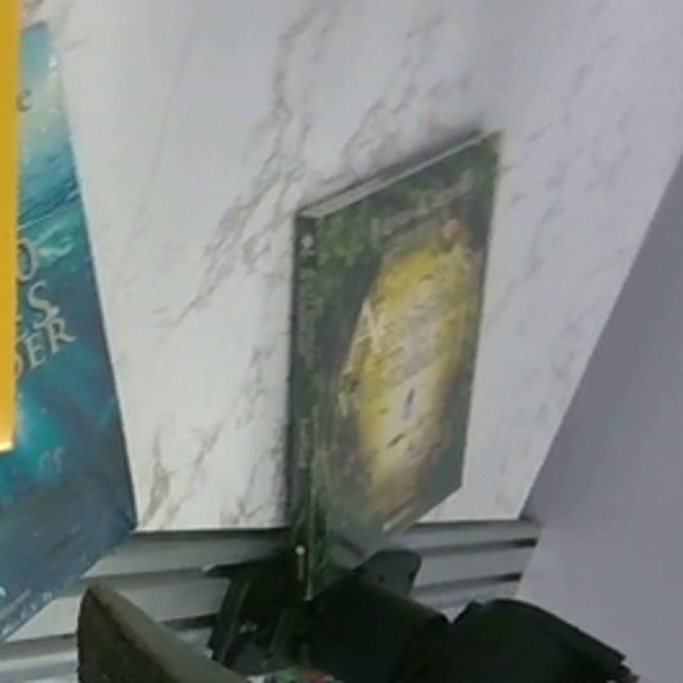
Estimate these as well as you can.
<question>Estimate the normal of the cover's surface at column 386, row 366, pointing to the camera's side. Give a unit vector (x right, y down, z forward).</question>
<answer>x=0.82, y=0.25, z=-0.51</answer>
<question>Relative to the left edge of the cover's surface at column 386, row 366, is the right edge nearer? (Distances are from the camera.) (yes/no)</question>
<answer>no</answer>
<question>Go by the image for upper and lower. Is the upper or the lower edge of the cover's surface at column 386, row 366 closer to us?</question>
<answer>upper</answer>
